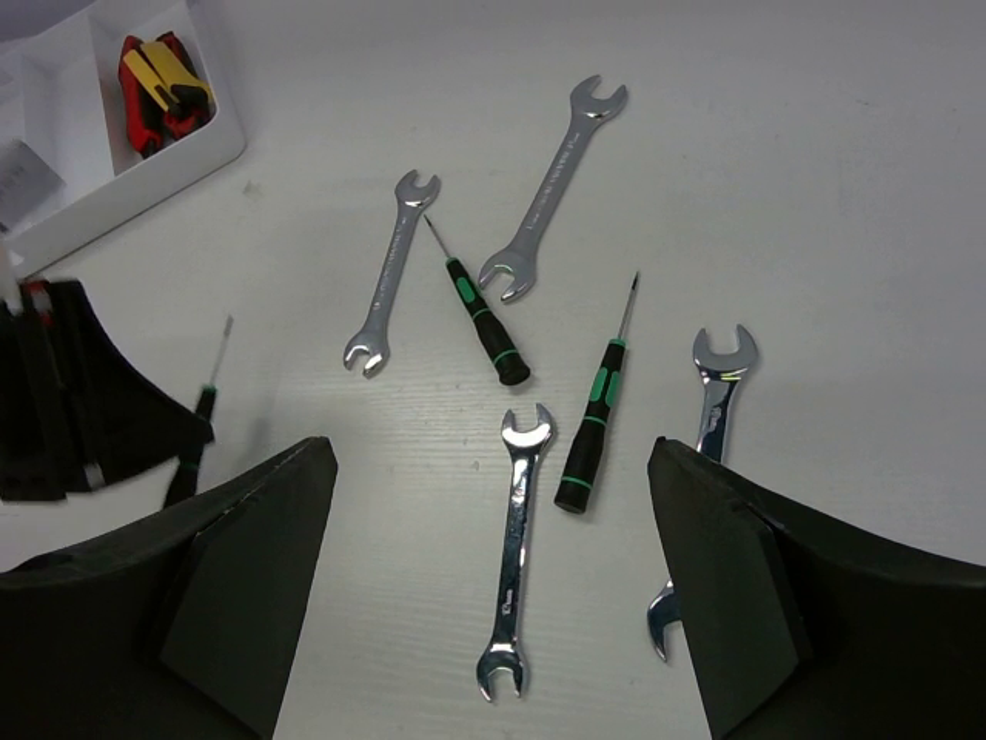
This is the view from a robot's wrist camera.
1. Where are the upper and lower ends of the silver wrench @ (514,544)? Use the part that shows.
(529,403) and (497,702)
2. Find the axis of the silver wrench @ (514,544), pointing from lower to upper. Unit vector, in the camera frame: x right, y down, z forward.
[0.12, -0.92, 0.37]
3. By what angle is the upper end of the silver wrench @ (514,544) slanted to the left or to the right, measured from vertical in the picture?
6° right
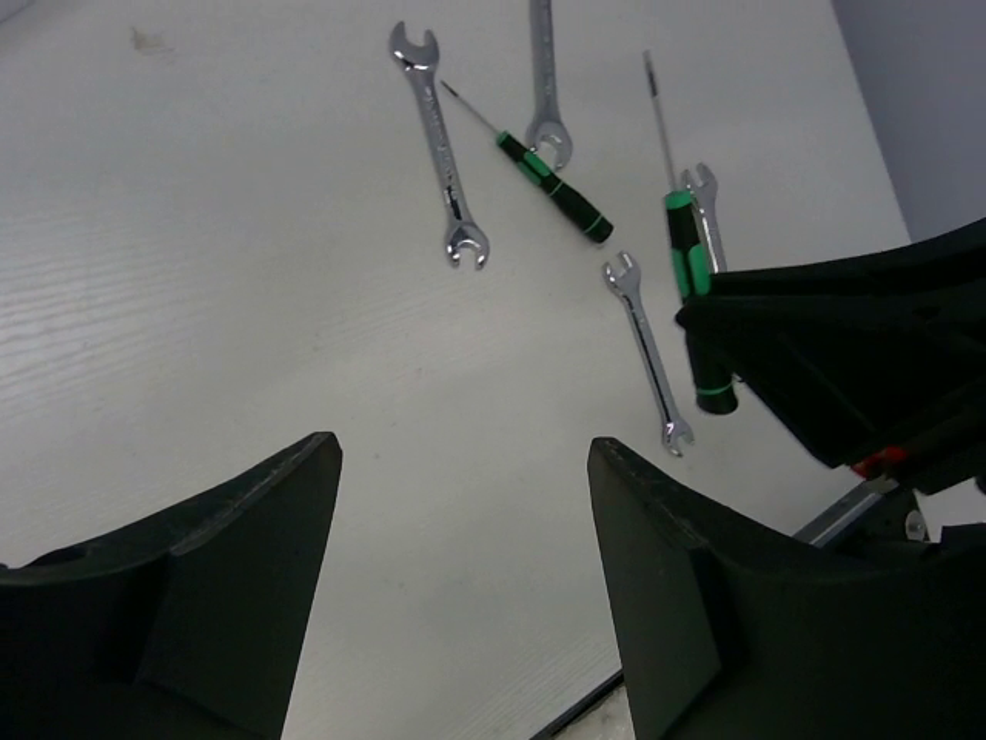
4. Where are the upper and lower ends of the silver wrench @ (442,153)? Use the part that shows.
(406,20) and (473,270)
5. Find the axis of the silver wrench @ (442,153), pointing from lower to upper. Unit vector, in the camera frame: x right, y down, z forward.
[-0.26, -0.97, 0.00]
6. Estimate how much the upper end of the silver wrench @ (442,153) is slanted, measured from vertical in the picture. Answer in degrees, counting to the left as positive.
15
